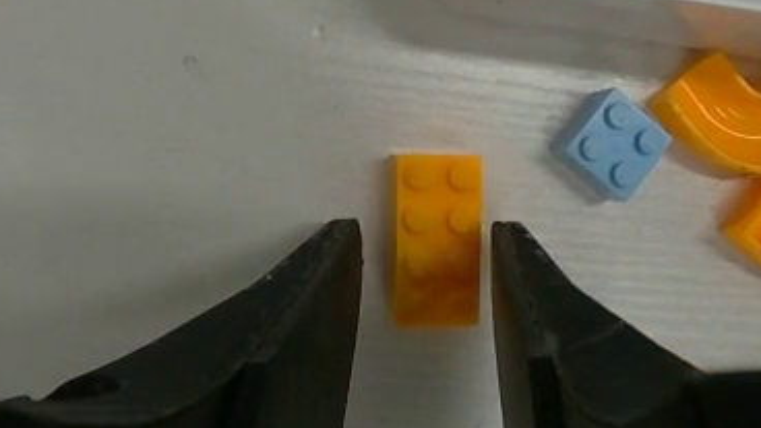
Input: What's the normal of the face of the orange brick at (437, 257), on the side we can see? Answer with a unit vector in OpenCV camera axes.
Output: x=0.06, y=0.08, z=-1.00
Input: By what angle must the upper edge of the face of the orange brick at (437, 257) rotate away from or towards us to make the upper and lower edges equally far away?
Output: Turn it 7 degrees away from us.
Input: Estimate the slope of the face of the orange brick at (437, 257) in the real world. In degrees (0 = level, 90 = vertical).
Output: 1 degree.
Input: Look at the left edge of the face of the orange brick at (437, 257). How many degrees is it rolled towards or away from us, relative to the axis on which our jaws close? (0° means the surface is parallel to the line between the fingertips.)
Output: 10 degrees towards.
